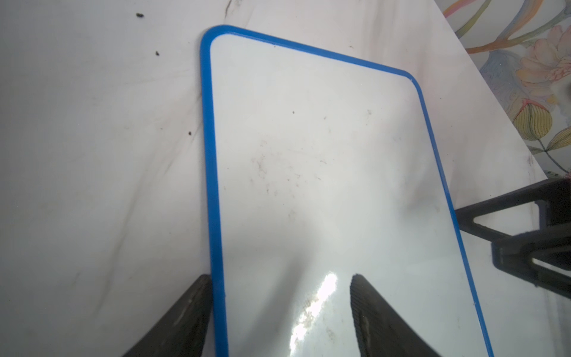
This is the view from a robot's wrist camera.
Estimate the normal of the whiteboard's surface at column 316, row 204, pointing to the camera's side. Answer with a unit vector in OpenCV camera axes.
(0.42, -0.22, -0.88)
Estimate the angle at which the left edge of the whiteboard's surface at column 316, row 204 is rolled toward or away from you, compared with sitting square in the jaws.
24° toward
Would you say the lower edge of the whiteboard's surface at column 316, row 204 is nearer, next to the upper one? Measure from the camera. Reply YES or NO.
YES
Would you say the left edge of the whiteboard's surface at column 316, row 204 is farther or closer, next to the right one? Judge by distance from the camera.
closer
